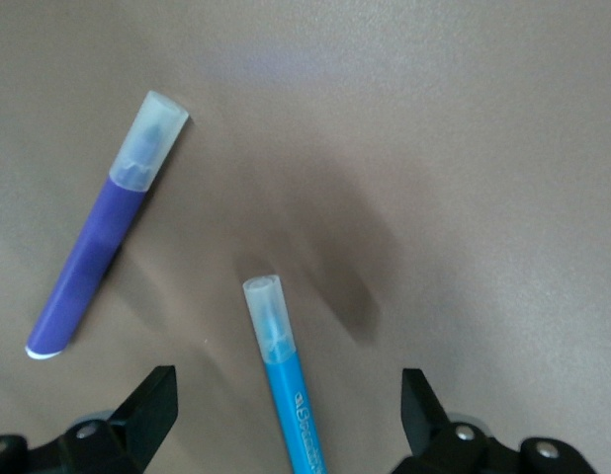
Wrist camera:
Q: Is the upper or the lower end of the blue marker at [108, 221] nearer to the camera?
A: Upper.
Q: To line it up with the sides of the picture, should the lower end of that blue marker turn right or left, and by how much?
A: Turn it right by 26 degrees.
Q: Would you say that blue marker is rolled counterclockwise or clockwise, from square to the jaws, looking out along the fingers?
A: Clockwise.
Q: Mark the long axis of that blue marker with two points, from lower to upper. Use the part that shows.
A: [41, 359] and [168, 98]
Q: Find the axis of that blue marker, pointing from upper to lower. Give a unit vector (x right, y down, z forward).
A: [-0.53, 0.80, 0.28]
